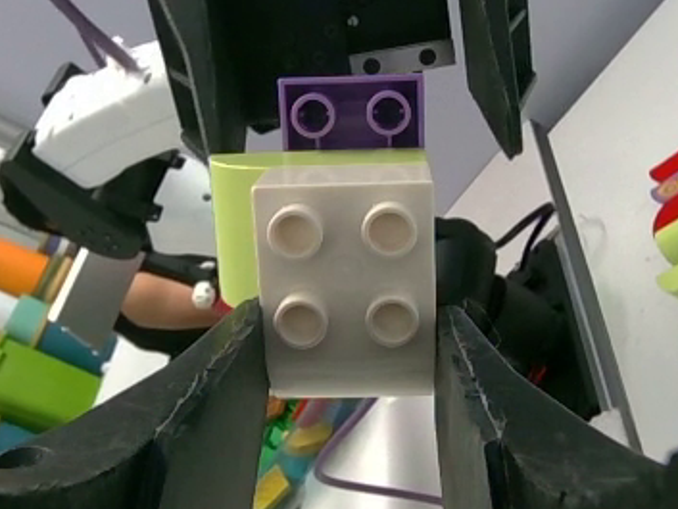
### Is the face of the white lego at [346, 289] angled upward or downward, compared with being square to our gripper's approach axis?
upward

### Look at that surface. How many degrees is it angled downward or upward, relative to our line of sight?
downward by 18°

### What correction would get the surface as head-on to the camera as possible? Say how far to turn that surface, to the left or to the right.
turn it to the right by 4°

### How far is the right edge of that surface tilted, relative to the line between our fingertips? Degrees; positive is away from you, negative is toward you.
0

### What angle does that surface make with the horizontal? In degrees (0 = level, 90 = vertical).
78°

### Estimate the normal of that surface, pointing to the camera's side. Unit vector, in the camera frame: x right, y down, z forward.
x=-0.07, y=0.26, z=-0.96

